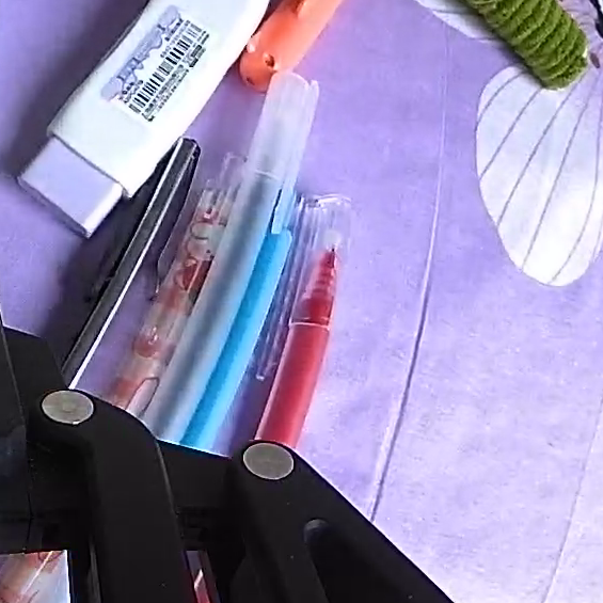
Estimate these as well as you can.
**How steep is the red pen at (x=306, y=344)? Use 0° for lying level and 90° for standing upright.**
0°

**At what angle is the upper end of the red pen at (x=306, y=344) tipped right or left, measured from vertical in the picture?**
right by 15°

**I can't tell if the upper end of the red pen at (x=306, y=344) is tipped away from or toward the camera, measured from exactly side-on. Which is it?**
away

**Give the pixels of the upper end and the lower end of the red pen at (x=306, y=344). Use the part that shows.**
(x=330, y=242) and (x=276, y=444)

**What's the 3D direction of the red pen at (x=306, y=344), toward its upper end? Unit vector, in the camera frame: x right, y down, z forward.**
(0.21, -0.94, 0.28)

